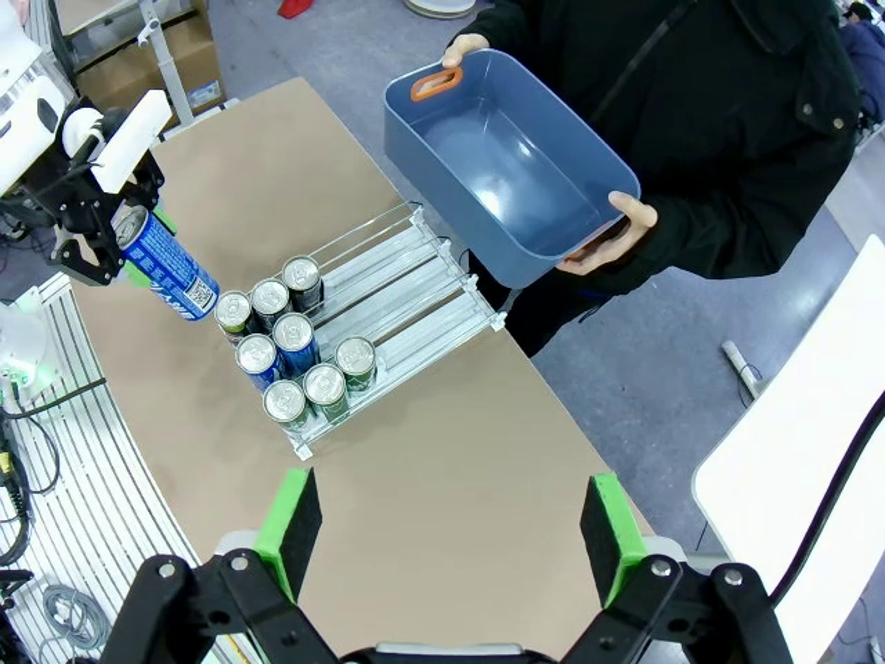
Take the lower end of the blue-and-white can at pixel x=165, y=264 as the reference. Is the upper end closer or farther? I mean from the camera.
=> Closer.
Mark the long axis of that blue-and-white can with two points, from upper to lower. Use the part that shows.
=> x=123, y=215 and x=209, y=312
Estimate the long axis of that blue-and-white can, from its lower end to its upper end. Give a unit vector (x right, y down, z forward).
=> x=-0.16, y=-0.51, z=-0.84
